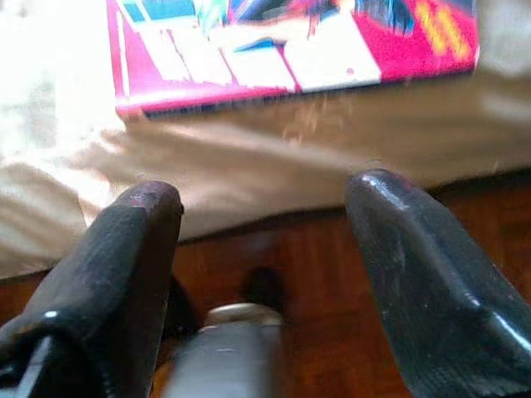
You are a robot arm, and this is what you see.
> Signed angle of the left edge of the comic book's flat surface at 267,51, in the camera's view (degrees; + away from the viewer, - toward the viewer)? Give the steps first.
Normal (right, down, forward): (-0.10, 0.00, -0.99)
Result: 6
